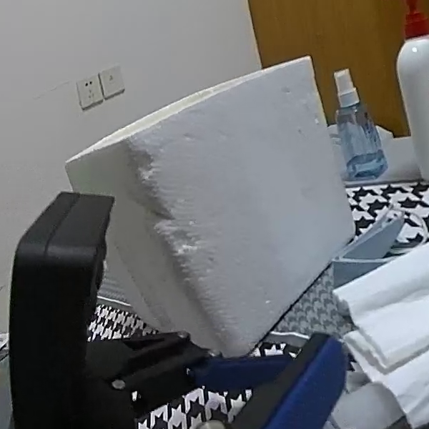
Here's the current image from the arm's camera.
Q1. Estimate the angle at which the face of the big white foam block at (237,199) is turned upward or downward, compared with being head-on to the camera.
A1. 1° upward

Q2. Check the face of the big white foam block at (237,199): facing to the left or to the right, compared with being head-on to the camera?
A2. To the right

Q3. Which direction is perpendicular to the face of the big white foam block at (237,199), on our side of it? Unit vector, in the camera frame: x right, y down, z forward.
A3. (0.55, 0.01, -0.83)

